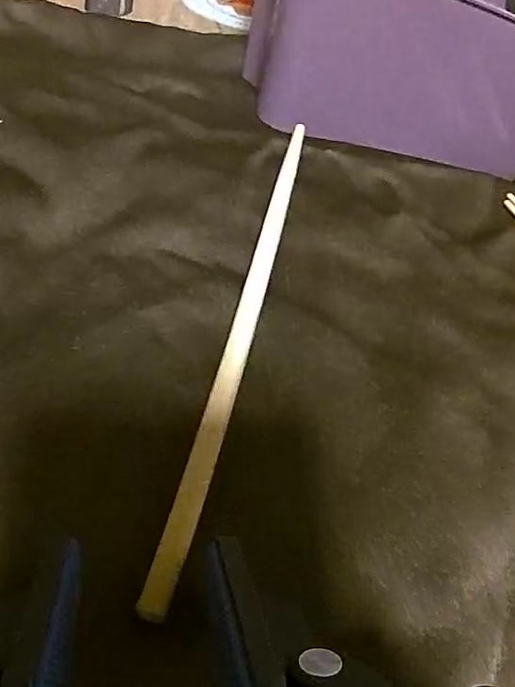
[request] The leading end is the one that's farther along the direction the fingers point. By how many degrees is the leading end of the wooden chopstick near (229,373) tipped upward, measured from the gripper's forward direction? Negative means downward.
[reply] 37
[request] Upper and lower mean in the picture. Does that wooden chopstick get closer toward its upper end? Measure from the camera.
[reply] No
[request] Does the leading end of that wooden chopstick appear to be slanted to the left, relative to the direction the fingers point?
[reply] No
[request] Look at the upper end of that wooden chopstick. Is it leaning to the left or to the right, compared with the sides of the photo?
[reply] Right
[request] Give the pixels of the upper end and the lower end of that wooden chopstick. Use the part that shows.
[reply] (300,124) and (148,620)
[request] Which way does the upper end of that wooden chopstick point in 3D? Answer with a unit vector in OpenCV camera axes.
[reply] (0.19, -0.69, 0.70)
